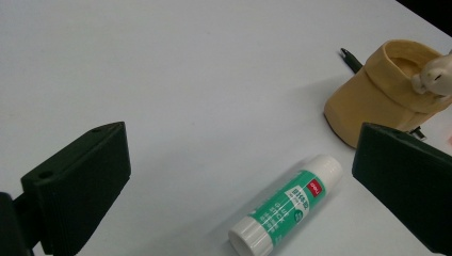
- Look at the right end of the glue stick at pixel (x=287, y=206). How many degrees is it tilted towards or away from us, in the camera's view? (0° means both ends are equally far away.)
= away by 33°
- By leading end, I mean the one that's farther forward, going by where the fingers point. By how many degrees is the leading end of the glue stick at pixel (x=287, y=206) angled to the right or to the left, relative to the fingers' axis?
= right by 52°
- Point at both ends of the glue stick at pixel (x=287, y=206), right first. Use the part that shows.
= (x=337, y=161) and (x=237, y=252)
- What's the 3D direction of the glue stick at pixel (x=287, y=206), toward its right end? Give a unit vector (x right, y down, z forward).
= [0.76, -0.41, 0.49]
